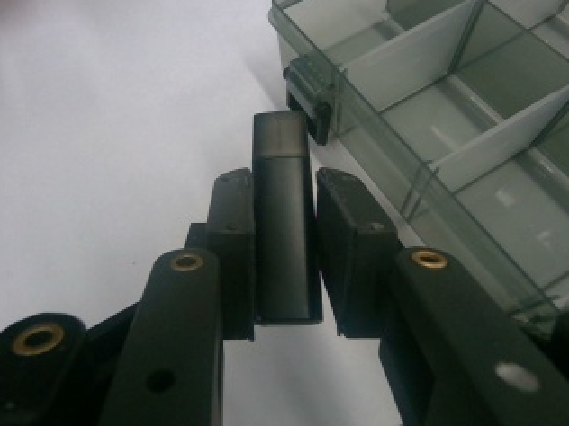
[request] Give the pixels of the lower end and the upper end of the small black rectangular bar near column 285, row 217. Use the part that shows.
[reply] column 292, row 323 and column 277, row 112
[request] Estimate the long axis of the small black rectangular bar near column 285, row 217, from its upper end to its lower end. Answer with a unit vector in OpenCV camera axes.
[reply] (0.06, 0.94, -0.34)
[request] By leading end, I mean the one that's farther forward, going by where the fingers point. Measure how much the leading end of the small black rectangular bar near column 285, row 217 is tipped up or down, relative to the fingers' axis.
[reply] 51 degrees up
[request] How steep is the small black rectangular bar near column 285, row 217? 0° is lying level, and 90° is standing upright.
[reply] 3 degrees
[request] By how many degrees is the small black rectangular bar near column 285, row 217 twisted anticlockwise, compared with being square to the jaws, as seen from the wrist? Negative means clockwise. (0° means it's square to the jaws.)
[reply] 3
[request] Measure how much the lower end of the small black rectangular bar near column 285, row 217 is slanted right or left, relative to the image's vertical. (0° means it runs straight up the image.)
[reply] 4 degrees right
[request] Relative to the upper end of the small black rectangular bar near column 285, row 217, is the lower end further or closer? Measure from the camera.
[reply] Closer
